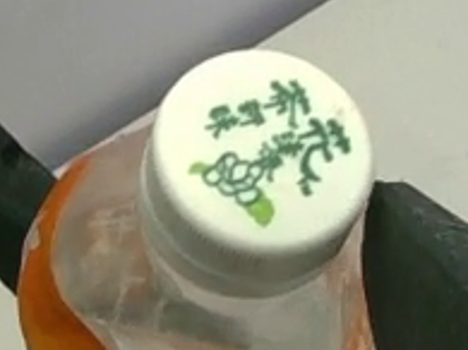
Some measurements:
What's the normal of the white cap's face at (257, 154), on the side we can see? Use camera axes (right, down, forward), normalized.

[0.11, -0.37, -0.92]

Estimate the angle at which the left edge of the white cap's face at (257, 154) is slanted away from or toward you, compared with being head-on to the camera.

Toward by 8°.

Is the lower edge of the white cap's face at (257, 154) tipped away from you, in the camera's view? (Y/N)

N

